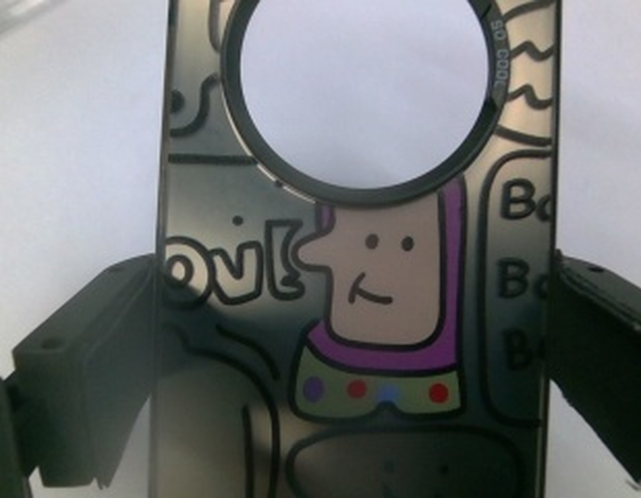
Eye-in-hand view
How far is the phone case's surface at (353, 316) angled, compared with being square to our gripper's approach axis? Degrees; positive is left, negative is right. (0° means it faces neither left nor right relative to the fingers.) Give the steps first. Normal (right, down, forward): (0.01, 0.02, -1.00)
Fingers: (-0.03, -0.29, 0.95)
Result: 1
